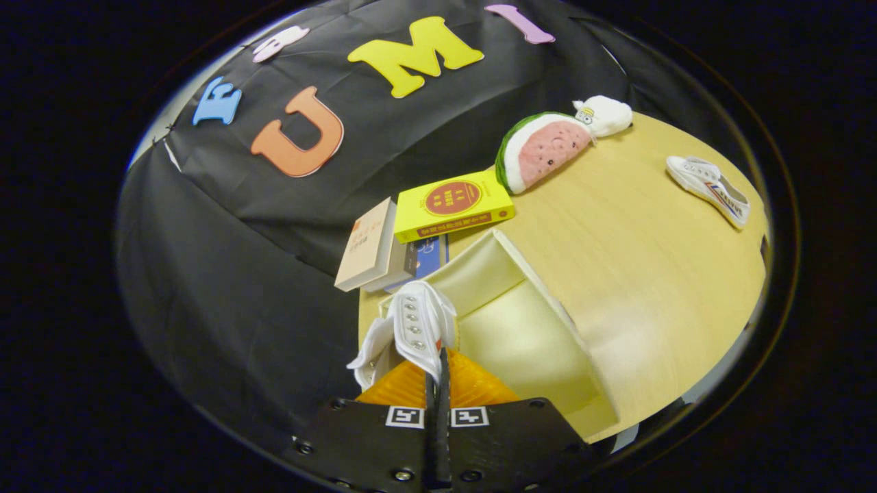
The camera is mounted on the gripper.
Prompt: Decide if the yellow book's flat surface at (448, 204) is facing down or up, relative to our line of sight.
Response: up

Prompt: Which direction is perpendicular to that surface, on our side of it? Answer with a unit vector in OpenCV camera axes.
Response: [-0.28, -0.55, -0.79]

